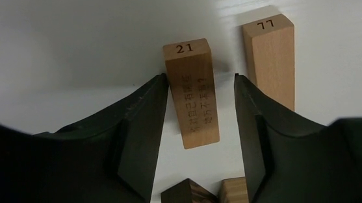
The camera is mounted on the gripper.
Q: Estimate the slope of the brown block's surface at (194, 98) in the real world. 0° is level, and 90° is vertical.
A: 1°
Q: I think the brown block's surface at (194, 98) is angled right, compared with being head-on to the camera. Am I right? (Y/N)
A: Y
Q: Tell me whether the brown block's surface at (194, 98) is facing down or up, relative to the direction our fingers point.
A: up
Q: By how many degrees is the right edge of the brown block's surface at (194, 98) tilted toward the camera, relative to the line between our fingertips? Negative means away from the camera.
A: -11
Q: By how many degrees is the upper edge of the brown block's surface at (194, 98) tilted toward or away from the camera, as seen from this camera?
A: 44° toward the camera
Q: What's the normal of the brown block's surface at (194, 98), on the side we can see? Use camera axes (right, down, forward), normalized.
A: (0.11, 0.69, -0.72)
